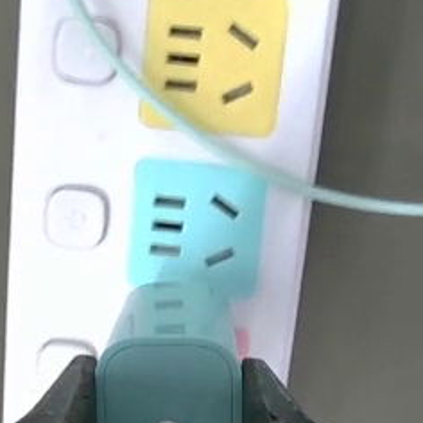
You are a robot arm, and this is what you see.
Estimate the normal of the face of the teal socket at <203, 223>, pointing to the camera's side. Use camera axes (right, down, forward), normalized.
[-0.02, 0.09, -1.00]
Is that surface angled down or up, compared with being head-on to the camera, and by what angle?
down by 6 degrees
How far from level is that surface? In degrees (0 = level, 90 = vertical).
3 degrees
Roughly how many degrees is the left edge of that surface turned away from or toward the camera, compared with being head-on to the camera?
away by 2 degrees
